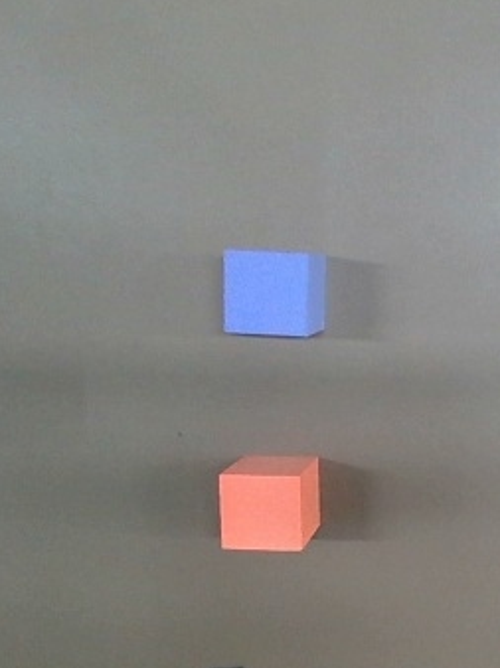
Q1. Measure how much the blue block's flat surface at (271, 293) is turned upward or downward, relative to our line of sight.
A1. Downward by 4 deg

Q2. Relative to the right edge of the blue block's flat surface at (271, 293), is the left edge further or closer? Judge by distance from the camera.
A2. Further

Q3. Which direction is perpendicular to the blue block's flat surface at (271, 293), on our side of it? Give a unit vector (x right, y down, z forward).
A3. [-0.31, 0.12, -0.94]

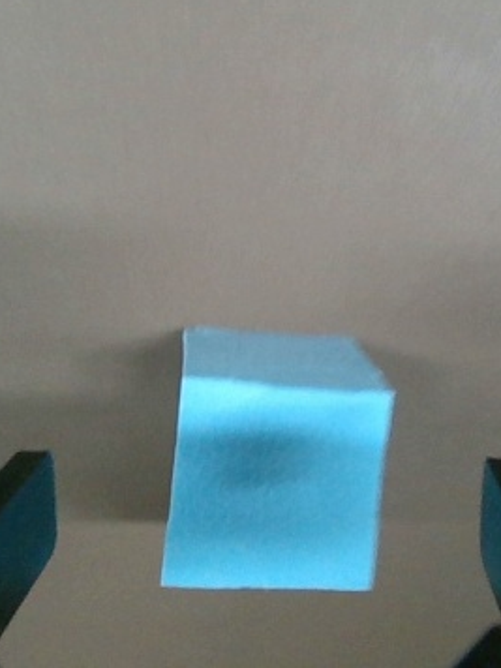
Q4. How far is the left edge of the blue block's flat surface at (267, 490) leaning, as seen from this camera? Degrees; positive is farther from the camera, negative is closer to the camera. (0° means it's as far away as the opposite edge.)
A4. -6

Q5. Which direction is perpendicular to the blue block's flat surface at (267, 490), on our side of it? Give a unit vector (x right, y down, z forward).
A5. [0.07, 0.18, -0.98]

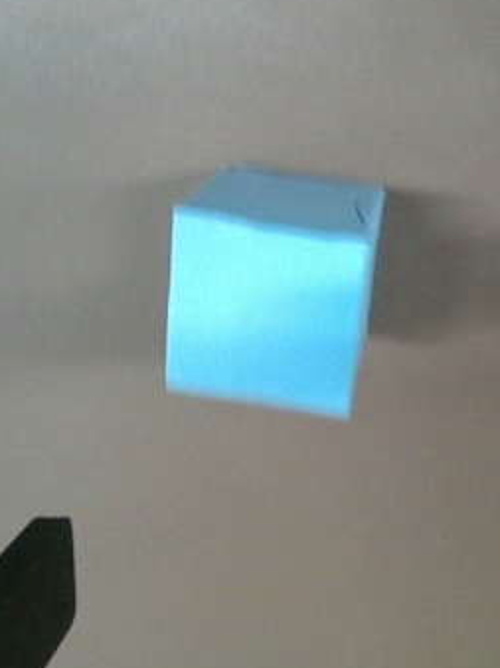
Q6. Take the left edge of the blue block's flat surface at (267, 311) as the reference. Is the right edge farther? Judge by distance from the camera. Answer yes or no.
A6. No

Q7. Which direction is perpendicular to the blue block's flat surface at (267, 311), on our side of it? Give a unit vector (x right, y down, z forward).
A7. [-0.21, 0.40, -0.89]

